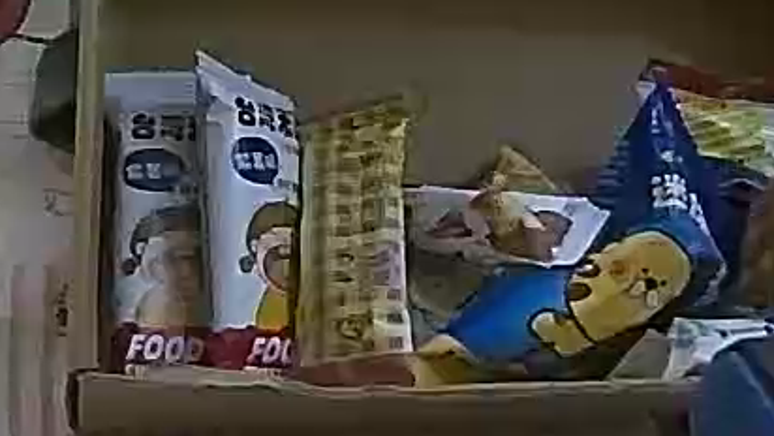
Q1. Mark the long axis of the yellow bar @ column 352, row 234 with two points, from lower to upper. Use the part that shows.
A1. column 351, row 371 and column 353, row 97

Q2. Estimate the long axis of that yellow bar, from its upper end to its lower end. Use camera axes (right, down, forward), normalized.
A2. x=0.02, y=0.84, z=-0.54

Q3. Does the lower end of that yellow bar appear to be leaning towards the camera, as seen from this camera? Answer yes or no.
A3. Yes.

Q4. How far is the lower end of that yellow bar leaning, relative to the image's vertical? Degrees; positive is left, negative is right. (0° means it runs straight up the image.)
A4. 0

